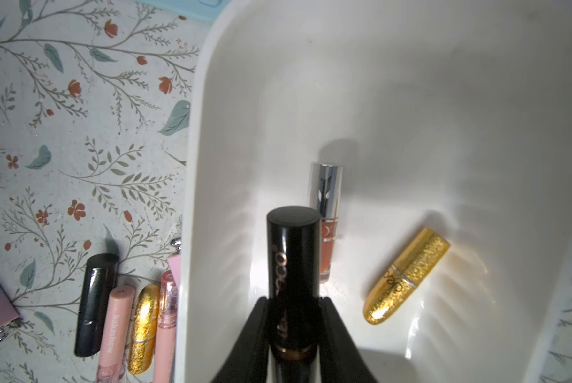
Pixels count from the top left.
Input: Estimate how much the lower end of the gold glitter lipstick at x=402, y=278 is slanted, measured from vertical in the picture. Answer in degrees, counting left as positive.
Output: 39
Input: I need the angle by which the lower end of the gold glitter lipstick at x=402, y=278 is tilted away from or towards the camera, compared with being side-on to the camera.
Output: Away by 11 degrees.
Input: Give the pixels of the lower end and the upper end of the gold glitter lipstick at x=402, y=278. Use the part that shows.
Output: x=367, y=321 and x=438, y=234
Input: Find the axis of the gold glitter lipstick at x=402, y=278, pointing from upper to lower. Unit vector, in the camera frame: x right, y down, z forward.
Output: (-0.55, 0.80, 0.21)
